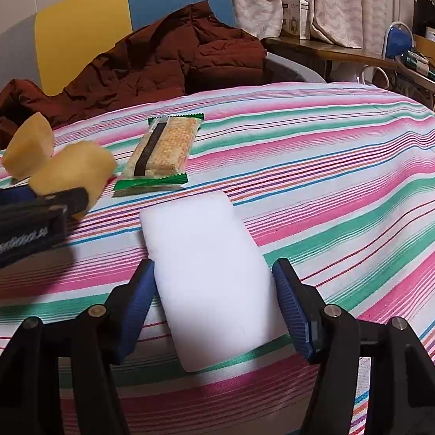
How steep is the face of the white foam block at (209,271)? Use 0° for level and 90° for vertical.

6°.

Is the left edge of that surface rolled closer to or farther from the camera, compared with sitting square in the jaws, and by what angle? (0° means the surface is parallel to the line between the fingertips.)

0°.

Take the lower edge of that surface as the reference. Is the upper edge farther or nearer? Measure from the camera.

Farther.

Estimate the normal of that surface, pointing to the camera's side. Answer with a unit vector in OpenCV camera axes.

[0.02, -0.61, -0.79]

